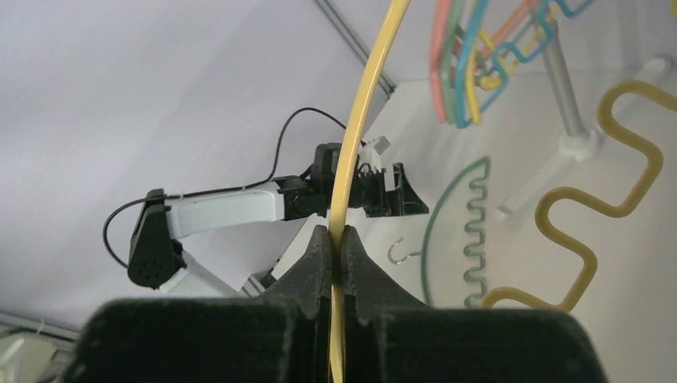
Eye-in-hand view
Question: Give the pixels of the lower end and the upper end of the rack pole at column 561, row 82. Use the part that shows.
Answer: column 576, row 138 and column 546, row 24

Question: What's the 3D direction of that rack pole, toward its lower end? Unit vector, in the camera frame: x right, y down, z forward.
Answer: [0.60, 0.49, 0.63]

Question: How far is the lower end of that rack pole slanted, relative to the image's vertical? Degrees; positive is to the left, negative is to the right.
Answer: -15

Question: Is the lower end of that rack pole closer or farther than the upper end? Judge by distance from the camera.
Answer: farther

